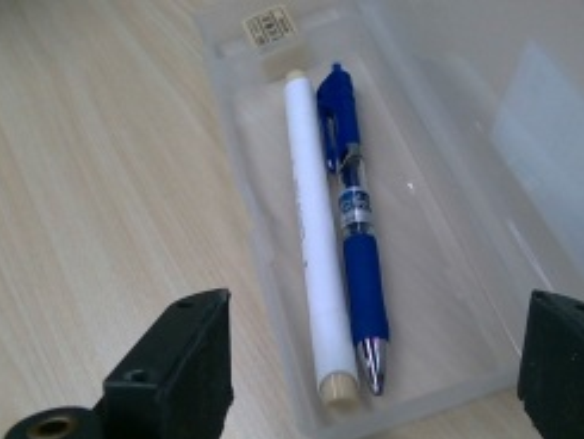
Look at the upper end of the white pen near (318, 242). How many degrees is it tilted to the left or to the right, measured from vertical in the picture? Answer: left by 7 degrees
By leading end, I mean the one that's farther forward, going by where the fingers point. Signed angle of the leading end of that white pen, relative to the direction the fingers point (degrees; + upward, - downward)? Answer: 42
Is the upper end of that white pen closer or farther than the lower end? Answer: farther
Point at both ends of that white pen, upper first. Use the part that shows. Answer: (296, 72) and (339, 404)
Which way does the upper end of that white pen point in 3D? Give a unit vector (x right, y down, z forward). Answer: x=-0.08, y=-0.79, z=0.61
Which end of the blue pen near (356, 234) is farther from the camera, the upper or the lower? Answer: upper
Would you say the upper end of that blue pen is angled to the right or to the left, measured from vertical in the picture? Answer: left
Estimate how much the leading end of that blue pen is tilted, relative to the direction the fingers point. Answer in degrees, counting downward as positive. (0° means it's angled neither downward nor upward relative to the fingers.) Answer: -42
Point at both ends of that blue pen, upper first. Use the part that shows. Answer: (331, 66) and (379, 394)
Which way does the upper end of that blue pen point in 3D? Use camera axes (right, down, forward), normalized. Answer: x=-0.05, y=-0.79, z=0.61
